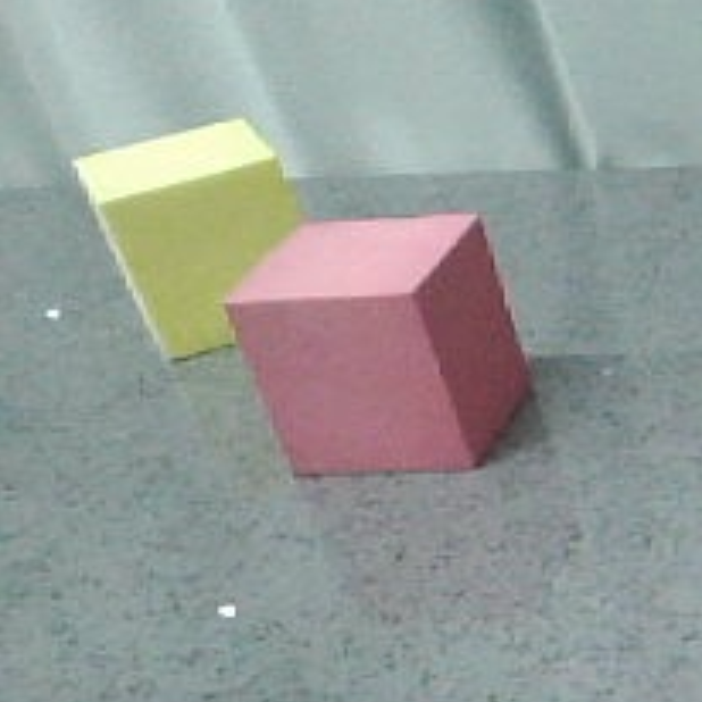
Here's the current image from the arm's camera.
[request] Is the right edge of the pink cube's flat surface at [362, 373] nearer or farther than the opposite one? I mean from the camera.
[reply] Nearer.
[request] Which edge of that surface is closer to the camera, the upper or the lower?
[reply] Upper.
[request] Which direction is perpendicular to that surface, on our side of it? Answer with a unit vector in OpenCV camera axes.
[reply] (-0.37, 0.47, -0.80)
